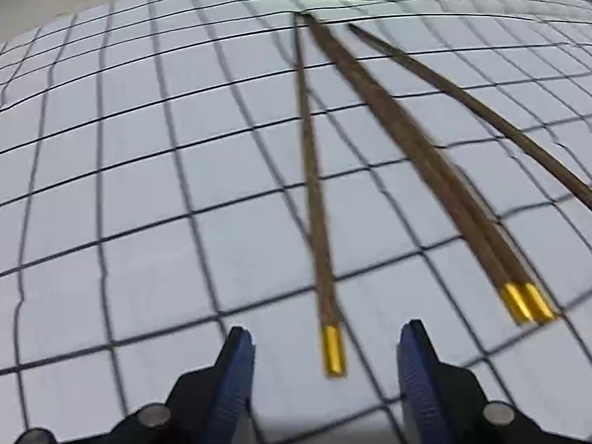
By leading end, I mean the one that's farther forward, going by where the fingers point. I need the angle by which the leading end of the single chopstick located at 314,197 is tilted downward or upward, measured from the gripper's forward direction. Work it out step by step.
Ends: upper 294,16; lower 336,378
Axis, lower to upper (right, down, forward): (-0.06, -0.77, 0.64)
Fingers: (0.06, -0.23, 0.97)
Result: upward by 37 degrees
